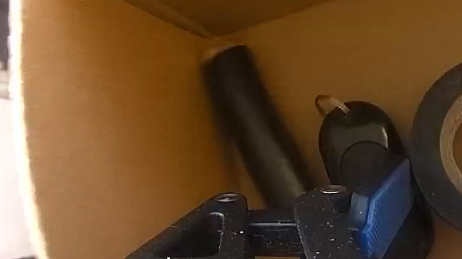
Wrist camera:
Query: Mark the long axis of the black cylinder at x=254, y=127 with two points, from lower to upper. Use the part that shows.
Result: x=295, y=203 and x=217, y=49
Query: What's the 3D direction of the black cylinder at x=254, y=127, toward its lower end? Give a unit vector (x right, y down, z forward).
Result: (0.44, 0.87, -0.23)
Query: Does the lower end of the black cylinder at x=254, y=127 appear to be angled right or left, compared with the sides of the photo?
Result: Right
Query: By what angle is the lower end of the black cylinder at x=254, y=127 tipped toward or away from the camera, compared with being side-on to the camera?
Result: Toward by 13 degrees
